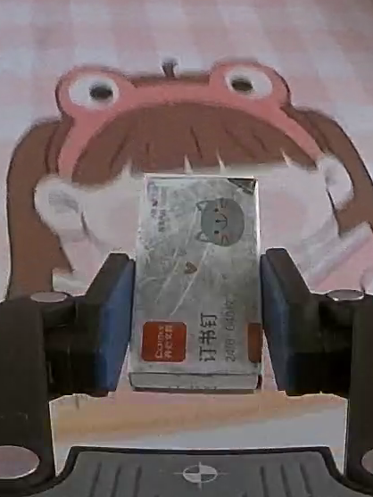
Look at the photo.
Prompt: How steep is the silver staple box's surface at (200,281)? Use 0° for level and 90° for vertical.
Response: 12 degrees

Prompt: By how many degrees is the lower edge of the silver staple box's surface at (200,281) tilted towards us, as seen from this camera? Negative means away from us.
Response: 30

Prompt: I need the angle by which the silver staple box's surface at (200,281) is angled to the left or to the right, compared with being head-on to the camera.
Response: 2 degrees to the left

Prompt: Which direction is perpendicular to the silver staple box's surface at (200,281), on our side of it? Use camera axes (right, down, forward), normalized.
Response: x=-0.05, y=-0.54, z=-0.84

